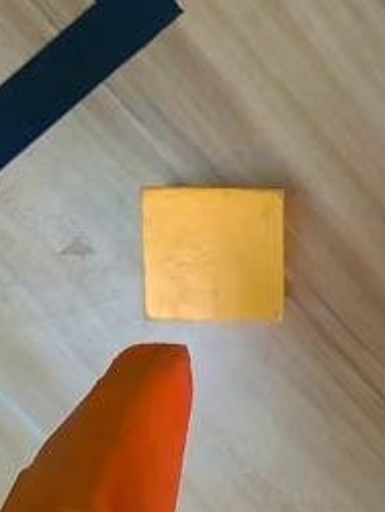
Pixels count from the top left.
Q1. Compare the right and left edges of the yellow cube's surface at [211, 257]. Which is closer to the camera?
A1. the right edge

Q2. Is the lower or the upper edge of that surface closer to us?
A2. the upper edge

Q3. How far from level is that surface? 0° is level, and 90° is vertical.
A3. 7 degrees

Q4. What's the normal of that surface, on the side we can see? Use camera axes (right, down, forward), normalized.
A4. (-0.16, 0.19, -0.97)

